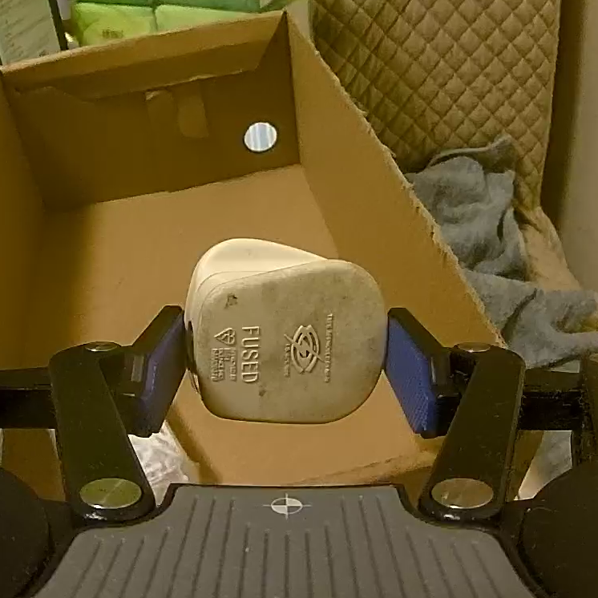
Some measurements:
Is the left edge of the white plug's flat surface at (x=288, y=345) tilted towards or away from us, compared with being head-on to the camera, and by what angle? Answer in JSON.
{"direction": "towards", "degrees": 3}
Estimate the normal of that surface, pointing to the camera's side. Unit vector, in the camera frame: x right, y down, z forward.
(0.07, -0.03, -1.00)
